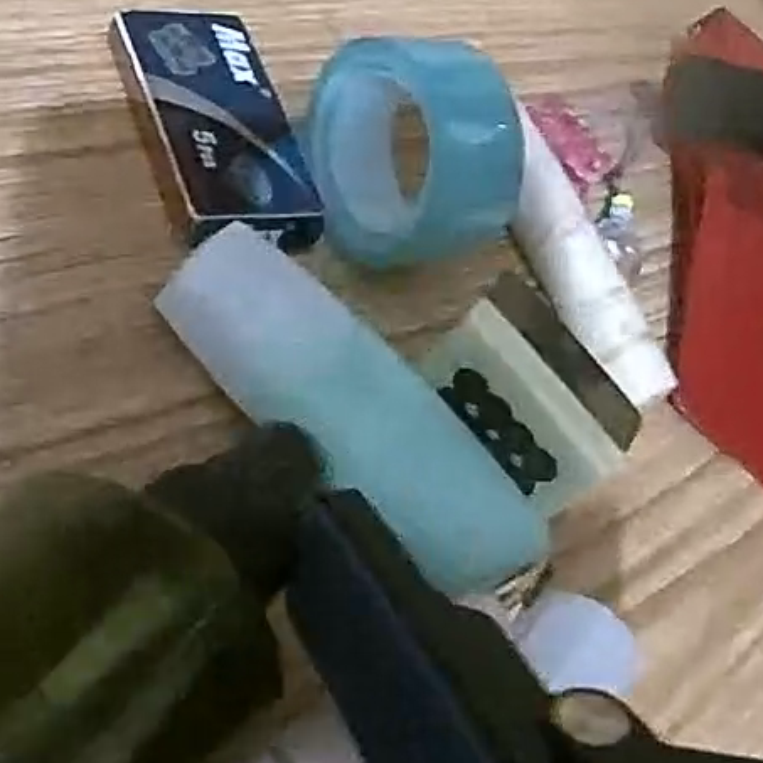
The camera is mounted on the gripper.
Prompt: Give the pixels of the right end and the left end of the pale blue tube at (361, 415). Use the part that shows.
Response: (524, 580) and (192, 252)

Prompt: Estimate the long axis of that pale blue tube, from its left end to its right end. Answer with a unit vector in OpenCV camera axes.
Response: [0.72, 0.68, 0.08]

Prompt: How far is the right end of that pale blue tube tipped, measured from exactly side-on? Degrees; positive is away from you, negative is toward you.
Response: 5

